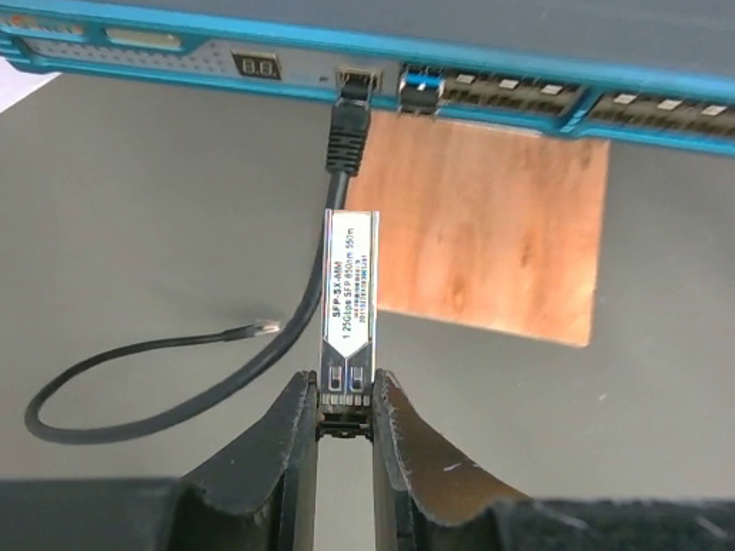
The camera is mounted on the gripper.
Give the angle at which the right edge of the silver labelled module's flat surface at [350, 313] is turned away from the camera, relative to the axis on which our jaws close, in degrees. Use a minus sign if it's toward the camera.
2

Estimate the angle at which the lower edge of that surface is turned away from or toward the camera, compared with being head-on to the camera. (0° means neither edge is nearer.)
toward the camera by 7°

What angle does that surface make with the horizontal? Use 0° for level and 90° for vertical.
3°

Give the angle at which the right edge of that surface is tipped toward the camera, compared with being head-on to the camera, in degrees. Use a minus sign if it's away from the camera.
-1

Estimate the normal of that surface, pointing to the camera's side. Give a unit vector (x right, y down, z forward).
[0.05, -0.19, -0.98]

